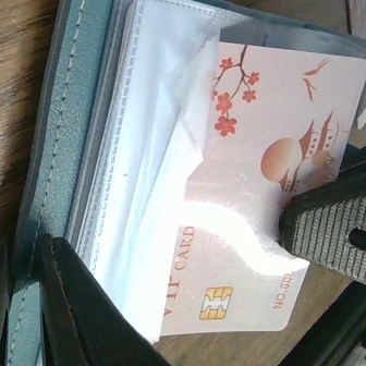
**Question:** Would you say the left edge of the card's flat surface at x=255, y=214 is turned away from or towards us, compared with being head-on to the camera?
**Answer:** Towards

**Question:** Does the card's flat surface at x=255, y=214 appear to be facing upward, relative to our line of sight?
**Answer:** Nope

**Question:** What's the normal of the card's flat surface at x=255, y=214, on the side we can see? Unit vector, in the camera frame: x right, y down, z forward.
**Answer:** (0.56, 0.46, -0.69)

